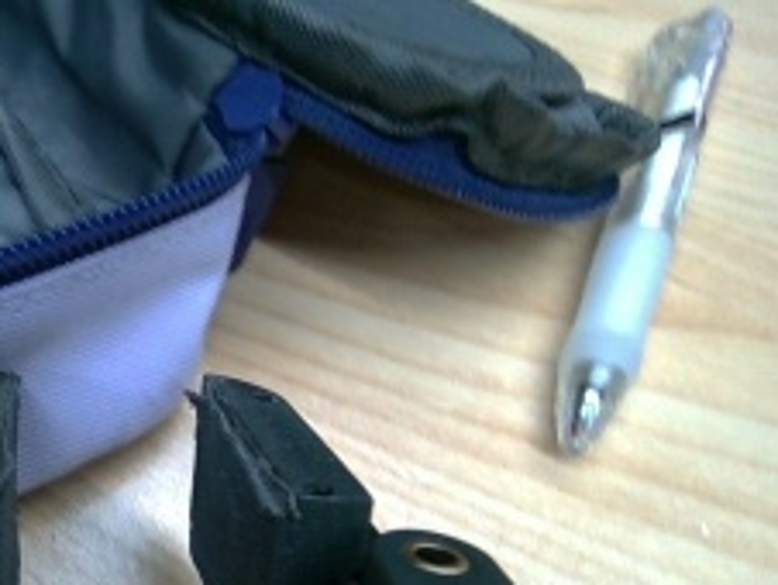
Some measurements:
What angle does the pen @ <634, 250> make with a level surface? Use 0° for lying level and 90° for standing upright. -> 1°
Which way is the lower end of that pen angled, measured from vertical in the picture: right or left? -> Left
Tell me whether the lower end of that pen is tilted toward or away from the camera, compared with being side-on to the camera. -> Toward
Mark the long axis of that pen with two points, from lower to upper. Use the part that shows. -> <573, 453> and <711, 8>
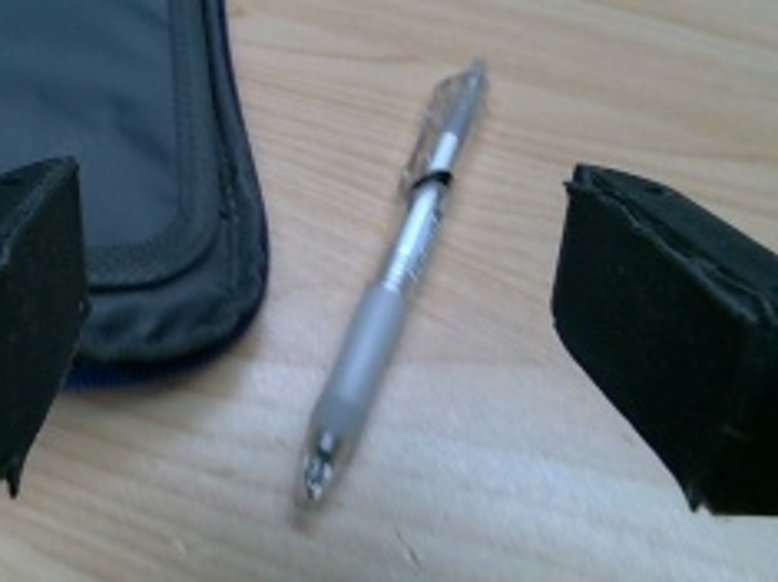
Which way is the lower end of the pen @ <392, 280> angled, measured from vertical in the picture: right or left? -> Left
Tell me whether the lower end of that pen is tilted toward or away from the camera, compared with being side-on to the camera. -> Toward
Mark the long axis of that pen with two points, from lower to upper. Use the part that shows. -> <306, 507> and <475, 60>
